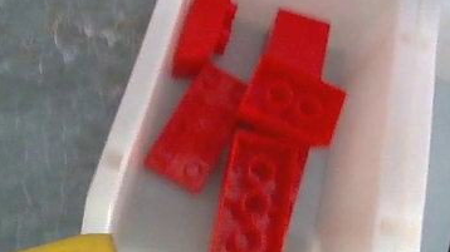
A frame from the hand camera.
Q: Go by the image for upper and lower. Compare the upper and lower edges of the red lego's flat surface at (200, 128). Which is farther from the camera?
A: upper
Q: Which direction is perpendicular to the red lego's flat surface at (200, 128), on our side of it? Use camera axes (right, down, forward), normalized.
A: (0.11, -0.19, -0.98)
